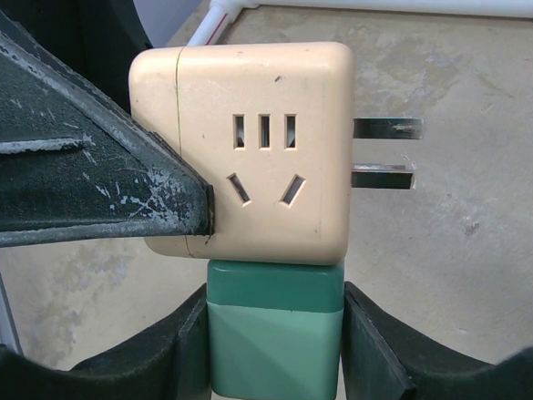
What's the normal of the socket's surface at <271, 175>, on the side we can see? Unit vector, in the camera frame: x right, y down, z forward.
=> x=-0.16, y=0.13, z=-0.98
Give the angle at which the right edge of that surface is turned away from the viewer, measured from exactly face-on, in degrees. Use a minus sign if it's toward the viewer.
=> -9
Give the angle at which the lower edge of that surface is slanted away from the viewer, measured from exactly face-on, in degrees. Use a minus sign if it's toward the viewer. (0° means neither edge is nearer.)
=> 4
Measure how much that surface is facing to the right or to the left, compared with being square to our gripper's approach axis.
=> 9° left
